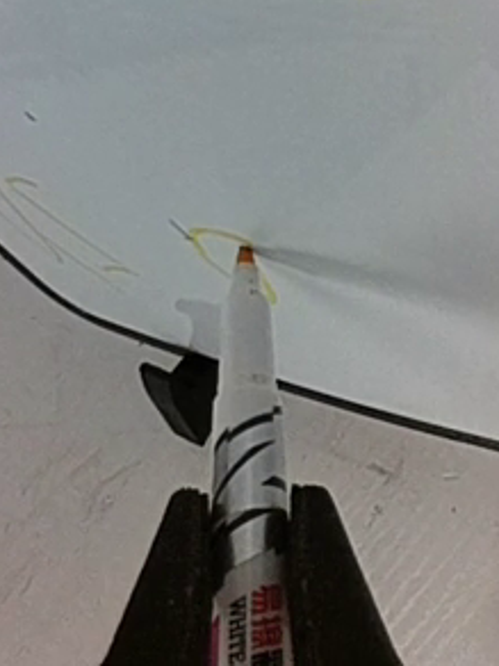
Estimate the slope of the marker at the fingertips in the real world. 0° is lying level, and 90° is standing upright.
29°

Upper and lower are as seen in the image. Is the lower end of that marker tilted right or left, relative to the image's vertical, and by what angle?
1° right

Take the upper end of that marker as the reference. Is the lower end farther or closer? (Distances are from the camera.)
closer

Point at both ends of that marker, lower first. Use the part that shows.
(254, 665) and (245, 247)

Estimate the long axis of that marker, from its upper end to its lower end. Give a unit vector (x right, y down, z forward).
(0.02, 0.64, -0.77)

